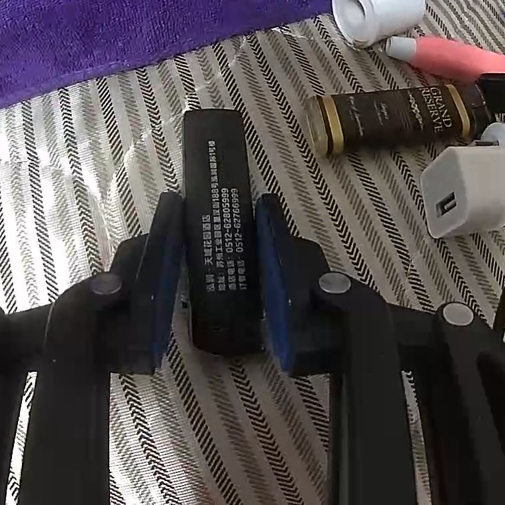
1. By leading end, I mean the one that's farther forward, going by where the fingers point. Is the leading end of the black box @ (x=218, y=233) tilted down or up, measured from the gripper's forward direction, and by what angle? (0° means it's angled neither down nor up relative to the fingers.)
Up by 41 deg
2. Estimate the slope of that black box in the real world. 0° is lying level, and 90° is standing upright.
1 deg
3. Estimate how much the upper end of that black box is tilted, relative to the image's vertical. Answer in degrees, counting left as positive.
4
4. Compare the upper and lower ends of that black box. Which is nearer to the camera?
Lower
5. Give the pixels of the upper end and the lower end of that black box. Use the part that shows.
(x=209, y=108) and (x=228, y=357)
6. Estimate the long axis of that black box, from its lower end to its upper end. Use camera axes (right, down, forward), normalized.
x=-0.10, y=-0.97, z=0.21
